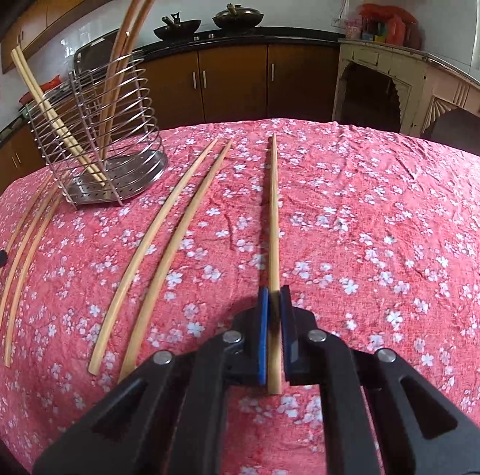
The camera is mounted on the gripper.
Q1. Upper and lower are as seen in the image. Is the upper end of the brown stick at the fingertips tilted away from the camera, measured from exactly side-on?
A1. yes

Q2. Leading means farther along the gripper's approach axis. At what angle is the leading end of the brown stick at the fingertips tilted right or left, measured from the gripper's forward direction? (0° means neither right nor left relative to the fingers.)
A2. 0 deg

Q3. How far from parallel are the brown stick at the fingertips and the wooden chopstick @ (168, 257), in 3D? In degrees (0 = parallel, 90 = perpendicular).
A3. 9 deg

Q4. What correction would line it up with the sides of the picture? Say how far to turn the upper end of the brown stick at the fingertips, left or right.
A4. 0 deg

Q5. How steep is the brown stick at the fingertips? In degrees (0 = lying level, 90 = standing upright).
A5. 0 deg

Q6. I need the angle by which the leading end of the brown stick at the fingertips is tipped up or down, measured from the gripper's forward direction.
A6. up by 36 deg

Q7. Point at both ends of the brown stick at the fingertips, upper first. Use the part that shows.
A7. (273, 133) and (274, 394)

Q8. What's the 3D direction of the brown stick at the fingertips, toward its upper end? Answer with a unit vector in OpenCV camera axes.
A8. [0.09, -0.77, 0.63]

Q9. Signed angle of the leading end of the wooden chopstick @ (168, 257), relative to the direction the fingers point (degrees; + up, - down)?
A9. 37

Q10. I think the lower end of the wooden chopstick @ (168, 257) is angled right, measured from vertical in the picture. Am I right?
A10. no

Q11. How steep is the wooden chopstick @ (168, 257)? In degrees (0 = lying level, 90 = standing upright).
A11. 1 deg

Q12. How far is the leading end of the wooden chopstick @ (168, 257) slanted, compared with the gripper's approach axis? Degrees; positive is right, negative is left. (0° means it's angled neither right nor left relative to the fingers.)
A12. 10

